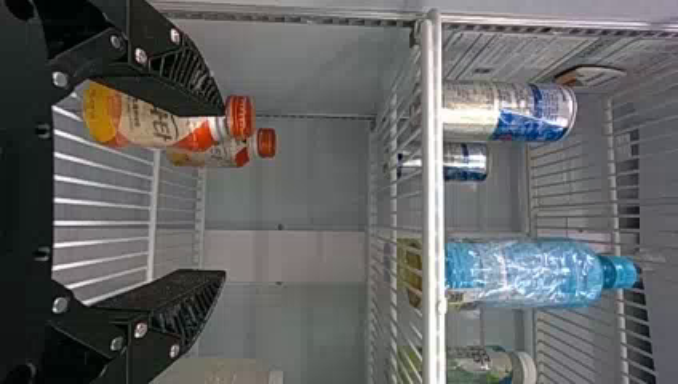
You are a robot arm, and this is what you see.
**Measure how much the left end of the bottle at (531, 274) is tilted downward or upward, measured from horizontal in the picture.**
Downward by 2 deg.

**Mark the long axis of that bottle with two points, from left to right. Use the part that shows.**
(446, 277) and (636, 271)

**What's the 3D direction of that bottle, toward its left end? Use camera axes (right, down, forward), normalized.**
[-1.00, 0.01, -0.05]

